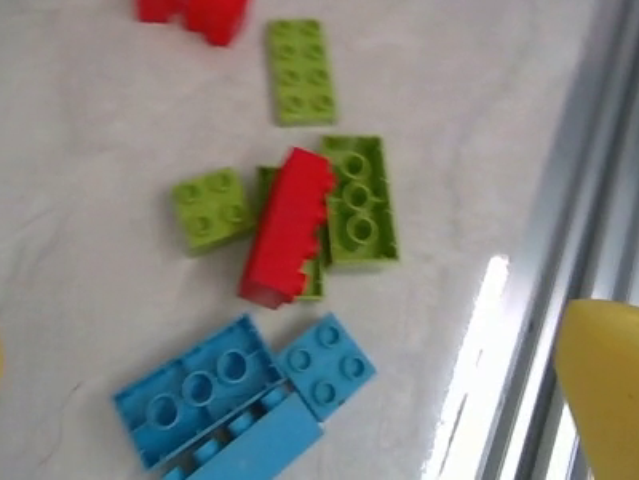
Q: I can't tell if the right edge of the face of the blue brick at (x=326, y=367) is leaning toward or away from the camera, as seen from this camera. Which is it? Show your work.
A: Normal (right, down, forward): [0.20, -0.29, -0.94]
Result: away
